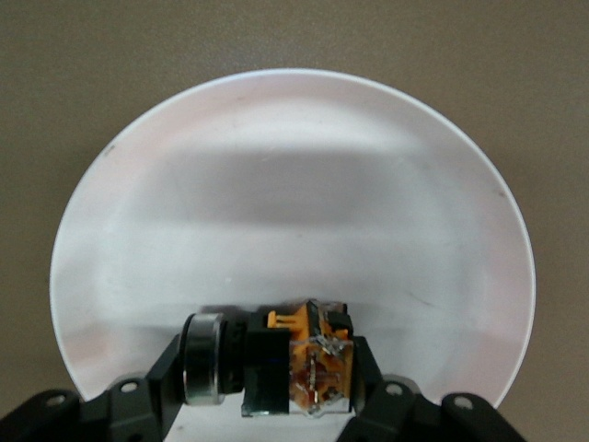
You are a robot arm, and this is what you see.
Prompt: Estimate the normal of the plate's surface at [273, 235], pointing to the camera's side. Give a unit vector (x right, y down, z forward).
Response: [-0.01, 0.28, -0.96]

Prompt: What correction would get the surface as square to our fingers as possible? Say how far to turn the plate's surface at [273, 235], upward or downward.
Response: turn it upward by 10°

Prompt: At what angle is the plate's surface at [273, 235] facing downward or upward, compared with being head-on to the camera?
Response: downward by 19°

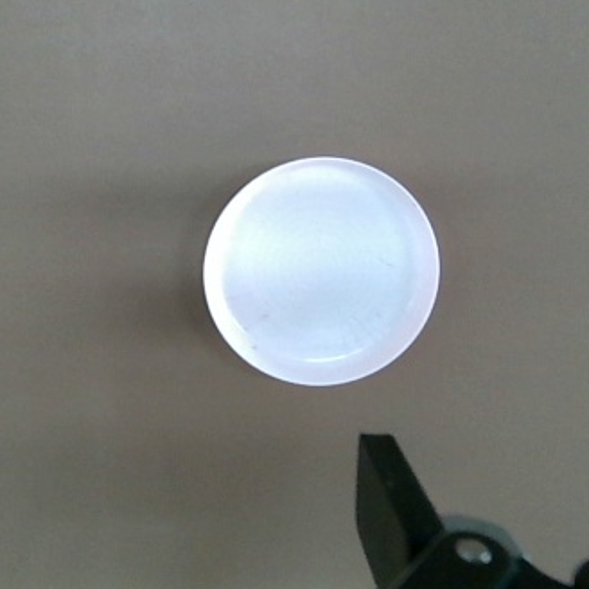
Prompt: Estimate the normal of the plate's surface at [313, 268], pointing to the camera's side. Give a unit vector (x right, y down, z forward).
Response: [0.11, 0.28, -0.95]

